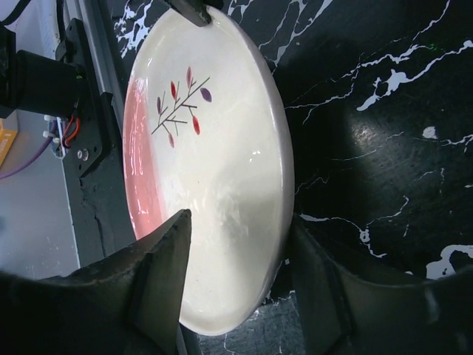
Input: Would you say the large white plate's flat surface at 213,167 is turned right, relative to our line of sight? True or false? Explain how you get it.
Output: Normal (right, down, forward): [-0.77, 0.05, -0.63]
Result: false
